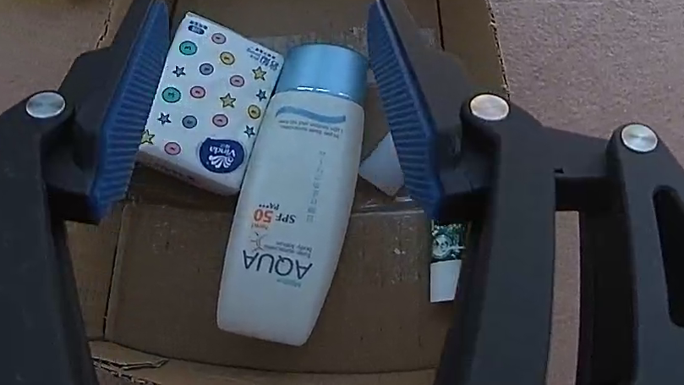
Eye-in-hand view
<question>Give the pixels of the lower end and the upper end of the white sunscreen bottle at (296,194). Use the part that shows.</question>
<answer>(258,339) and (329,44)</answer>
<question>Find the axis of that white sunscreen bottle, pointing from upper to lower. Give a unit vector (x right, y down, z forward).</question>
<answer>(-0.16, 0.95, -0.29)</answer>
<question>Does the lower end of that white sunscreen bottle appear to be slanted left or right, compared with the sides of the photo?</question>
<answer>Left</answer>
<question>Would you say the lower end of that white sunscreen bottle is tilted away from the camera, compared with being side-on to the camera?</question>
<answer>No</answer>
